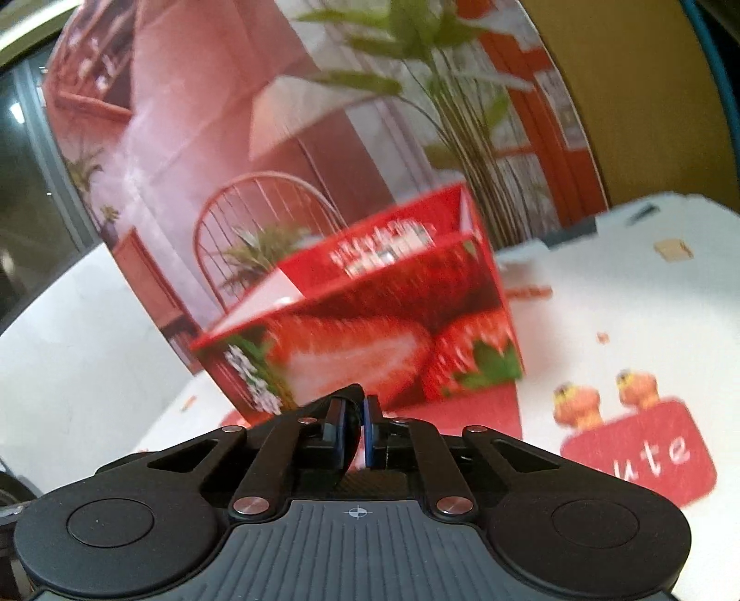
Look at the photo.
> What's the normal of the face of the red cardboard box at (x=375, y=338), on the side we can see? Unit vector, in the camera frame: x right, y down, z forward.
(-0.23, 0.48, -0.85)
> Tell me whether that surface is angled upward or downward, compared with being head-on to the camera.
downward
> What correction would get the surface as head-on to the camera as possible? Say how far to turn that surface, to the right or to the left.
turn it 15 degrees to the right
